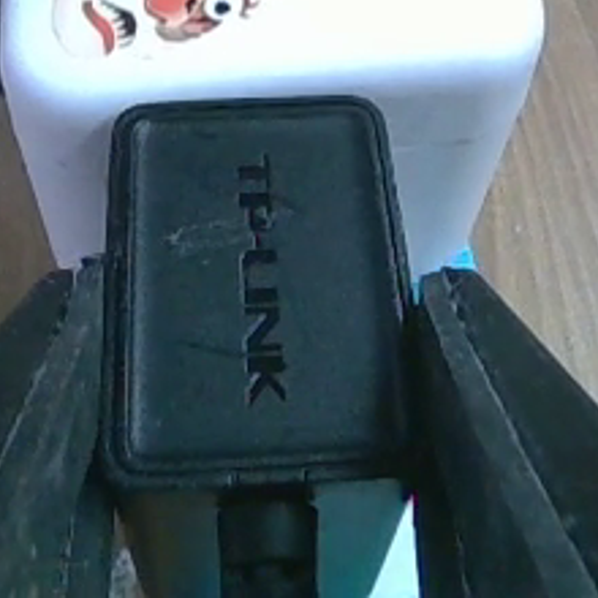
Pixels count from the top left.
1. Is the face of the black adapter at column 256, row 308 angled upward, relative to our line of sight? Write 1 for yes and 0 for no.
1
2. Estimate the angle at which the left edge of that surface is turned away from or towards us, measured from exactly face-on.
Towards by 1 deg.
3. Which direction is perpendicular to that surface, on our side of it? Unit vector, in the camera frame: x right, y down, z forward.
x=0.05, y=-0.39, z=-0.92
